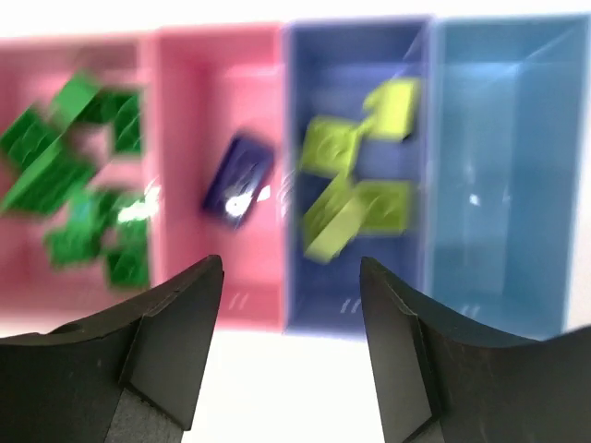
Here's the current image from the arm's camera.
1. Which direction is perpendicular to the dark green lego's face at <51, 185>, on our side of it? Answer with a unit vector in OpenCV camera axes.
[0.54, 0.74, -0.39]
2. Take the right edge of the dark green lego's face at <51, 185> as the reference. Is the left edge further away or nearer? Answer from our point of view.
nearer
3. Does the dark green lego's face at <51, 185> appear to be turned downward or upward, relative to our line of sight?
down
